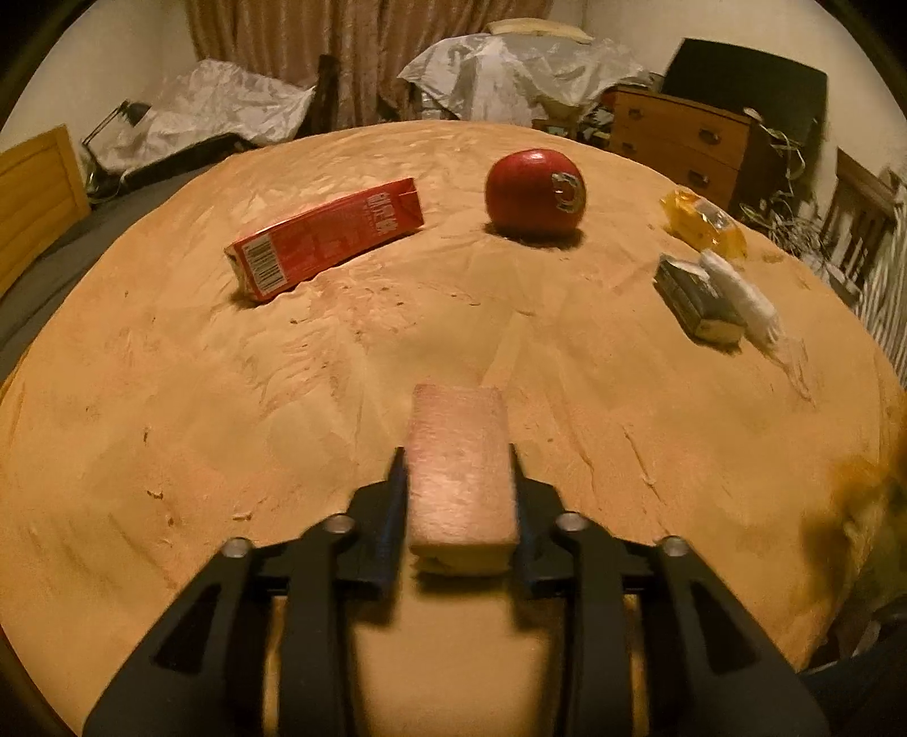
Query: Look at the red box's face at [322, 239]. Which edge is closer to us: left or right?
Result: left
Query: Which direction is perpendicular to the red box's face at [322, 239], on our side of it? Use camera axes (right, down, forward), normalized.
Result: [0.67, 0.29, -0.68]
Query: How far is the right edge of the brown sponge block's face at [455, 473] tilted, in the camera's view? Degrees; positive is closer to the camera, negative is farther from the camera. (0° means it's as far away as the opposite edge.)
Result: 3
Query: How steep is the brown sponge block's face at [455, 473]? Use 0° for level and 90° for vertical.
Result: 6°
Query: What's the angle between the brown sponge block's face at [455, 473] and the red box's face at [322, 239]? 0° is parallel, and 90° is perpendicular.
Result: 77°
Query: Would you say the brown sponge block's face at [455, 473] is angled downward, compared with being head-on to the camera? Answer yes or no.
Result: no
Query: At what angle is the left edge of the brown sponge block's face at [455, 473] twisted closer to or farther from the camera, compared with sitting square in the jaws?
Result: 3° farther
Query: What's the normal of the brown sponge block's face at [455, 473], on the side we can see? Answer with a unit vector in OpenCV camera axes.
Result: [-0.05, -0.73, -0.68]
